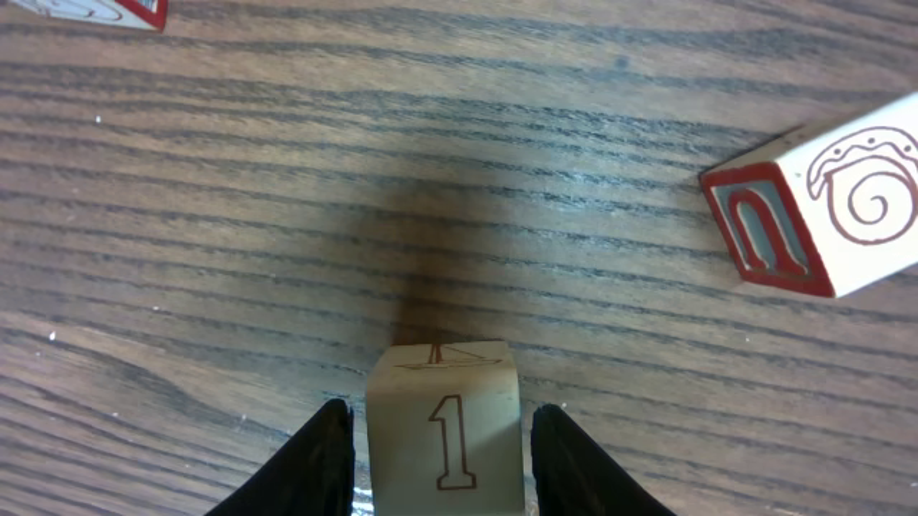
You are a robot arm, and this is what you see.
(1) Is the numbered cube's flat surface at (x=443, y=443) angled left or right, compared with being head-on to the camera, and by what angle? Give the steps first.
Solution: Normal (right, down, forward): [0.02, -0.04, -1.00]
Result: 0 deg
